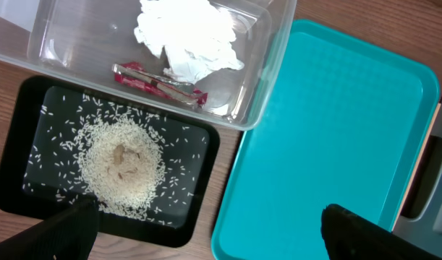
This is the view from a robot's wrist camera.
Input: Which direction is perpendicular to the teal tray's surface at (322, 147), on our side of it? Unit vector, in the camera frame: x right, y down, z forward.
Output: [0.16, 0.08, -0.98]
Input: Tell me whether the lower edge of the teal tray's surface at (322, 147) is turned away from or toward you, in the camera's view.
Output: Away
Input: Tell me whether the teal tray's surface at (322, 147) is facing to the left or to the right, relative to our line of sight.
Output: Right
